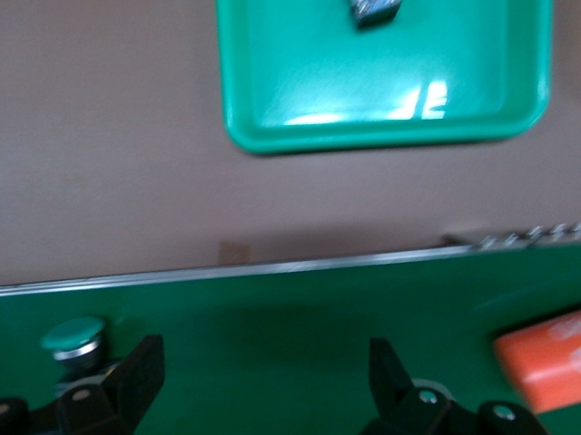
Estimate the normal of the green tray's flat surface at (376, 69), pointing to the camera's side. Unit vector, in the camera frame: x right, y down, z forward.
[-0.12, 0.10, -0.99]
